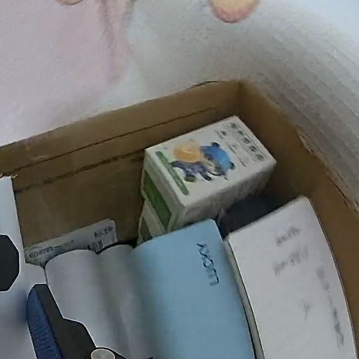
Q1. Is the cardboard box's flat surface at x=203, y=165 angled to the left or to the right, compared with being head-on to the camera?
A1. Right.

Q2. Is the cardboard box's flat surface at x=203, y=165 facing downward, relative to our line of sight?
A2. No.

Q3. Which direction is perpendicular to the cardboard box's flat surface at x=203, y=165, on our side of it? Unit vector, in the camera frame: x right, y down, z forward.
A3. [0.16, -0.60, -0.78]

